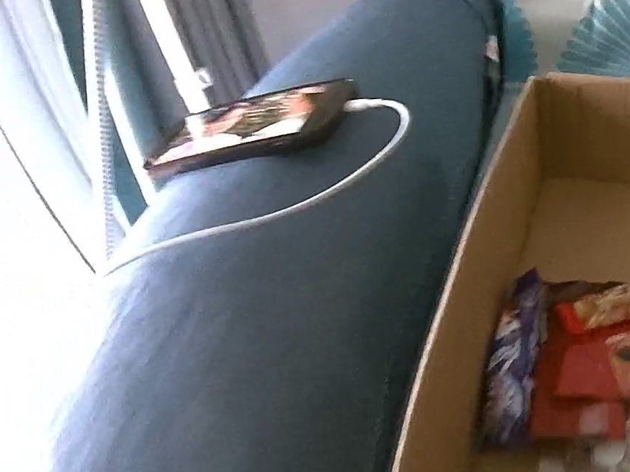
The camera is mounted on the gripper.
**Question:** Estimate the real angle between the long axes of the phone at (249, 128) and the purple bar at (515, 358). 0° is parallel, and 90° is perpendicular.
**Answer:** 72°.

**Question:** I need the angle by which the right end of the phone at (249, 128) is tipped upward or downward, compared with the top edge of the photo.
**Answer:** 18° up.

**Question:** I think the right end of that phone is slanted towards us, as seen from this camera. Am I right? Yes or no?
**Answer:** Yes.

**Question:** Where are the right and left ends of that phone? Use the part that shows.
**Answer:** (357, 99) and (144, 167)

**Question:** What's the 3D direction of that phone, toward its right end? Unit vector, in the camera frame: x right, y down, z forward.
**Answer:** [0.93, -0.19, -0.31]

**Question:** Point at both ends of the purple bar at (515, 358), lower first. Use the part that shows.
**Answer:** (498, 446) and (533, 270)

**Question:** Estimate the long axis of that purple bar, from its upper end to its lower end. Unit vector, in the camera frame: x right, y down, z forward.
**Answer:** [-0.37, 0.74, -0.57]

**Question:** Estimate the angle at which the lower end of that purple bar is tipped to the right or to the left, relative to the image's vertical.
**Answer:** 11° left.

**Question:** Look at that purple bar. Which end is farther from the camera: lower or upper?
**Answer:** Upper.

